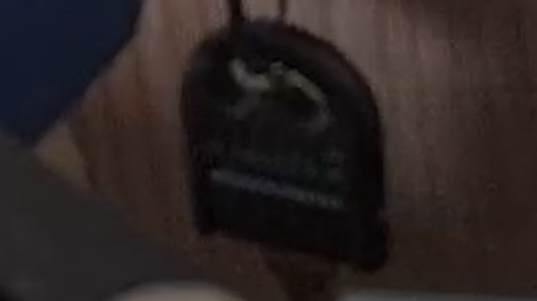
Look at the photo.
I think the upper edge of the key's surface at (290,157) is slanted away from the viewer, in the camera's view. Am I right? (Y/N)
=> N
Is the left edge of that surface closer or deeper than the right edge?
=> Deeper.
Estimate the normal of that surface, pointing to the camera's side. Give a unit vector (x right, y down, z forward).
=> (-0.30, 0.47, -0.83)
